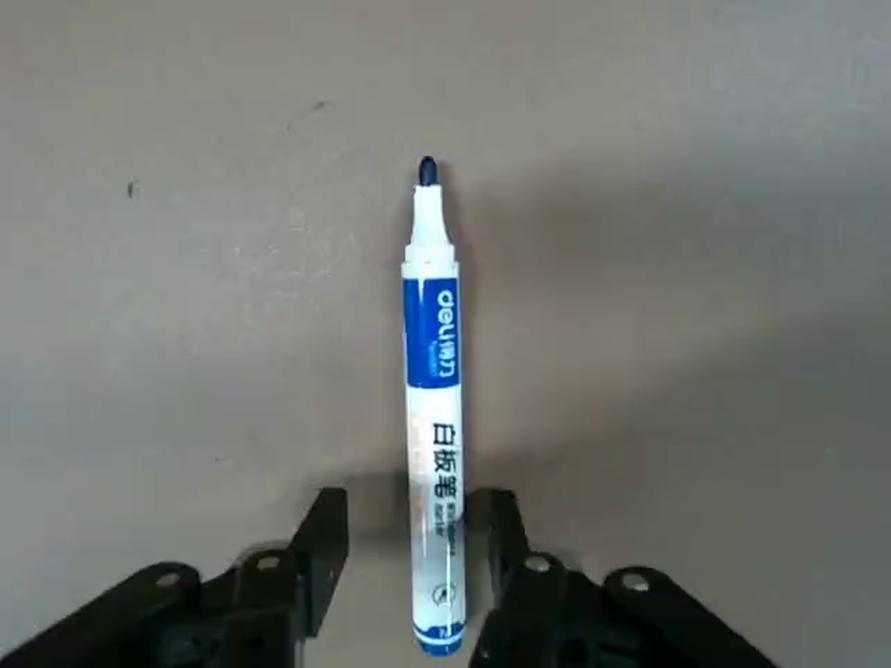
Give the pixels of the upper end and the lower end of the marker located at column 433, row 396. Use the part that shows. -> column 427, row 157 and column 440, row 655
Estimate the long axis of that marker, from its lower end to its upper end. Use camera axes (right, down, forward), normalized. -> [-0.02, -0.99, -0.15]
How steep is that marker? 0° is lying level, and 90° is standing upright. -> 0 degrees.
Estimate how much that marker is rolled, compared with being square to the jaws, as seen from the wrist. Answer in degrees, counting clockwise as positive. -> -1
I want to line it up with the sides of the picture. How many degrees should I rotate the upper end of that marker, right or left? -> Turn it 2 degrees right.
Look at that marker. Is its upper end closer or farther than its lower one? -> Closer.
